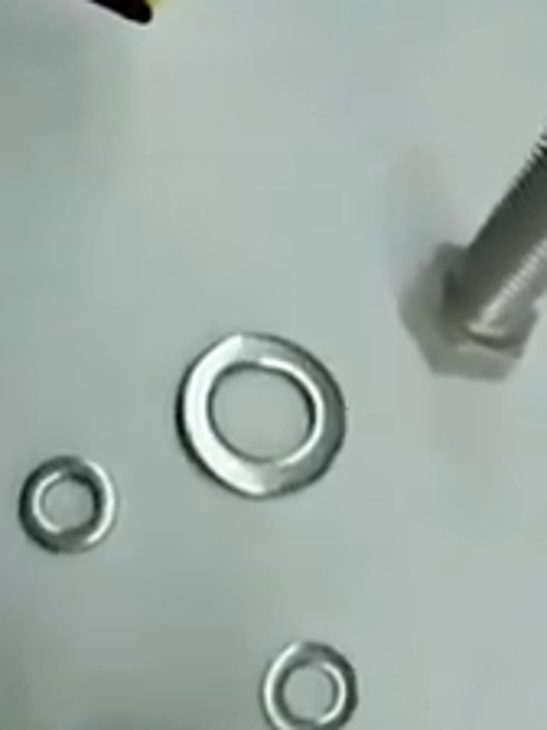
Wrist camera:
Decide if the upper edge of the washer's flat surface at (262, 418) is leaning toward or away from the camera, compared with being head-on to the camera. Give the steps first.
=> Normal (right, down, forward): (0.20, -0.45, -0.87)
Result: Away from the camera
